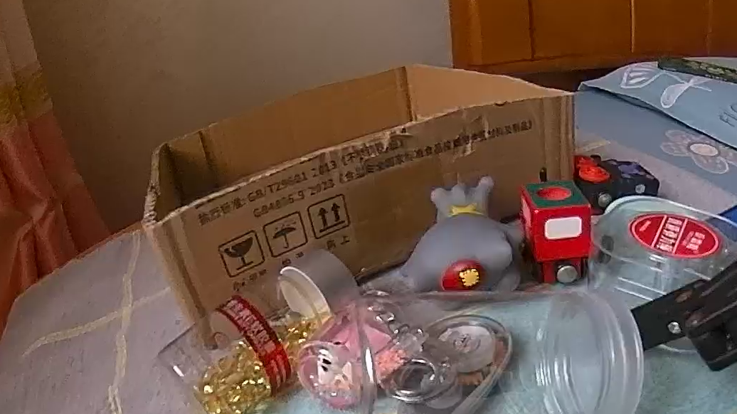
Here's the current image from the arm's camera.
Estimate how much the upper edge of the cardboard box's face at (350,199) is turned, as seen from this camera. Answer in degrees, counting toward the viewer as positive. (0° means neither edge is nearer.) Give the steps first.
Normal (right, down, forward): (0.38, 0.30, -0.88)
Result: 18
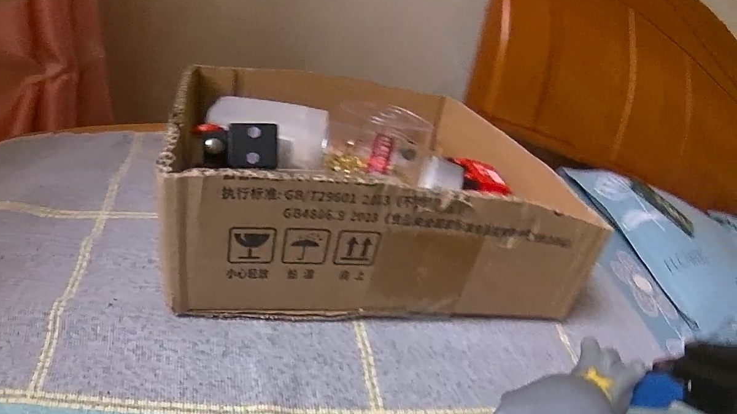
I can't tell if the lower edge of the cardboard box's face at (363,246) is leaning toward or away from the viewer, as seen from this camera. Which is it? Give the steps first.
Normal (right, down, forward): (0.28, 0.49, -0.82)
Result: away
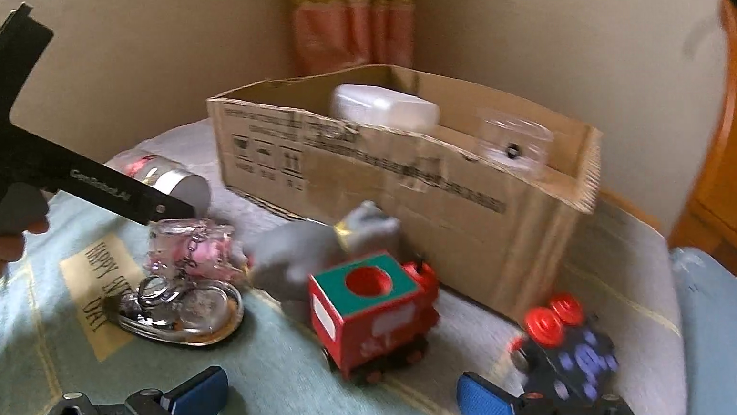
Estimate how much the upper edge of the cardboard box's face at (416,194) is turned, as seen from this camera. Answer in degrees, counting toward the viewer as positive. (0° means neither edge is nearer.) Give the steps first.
Normal (right, down, forward): (-0.56, 0.39, -0.73)
Result: 24
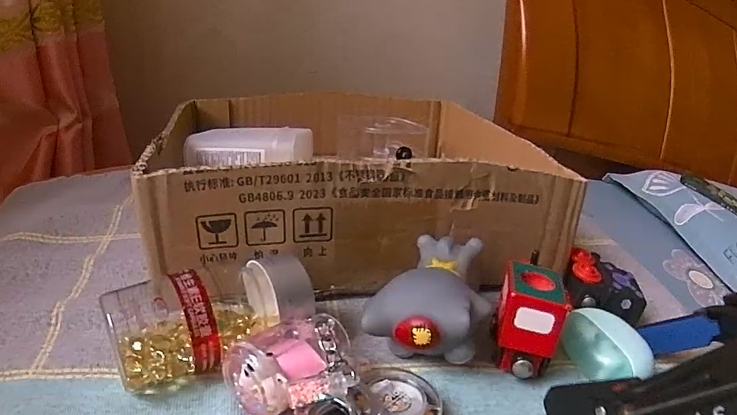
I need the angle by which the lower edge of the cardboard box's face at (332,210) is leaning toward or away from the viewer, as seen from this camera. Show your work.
Normal (right, down, forward): (0.23, 0.37, -0.90)
Result: away by 22°
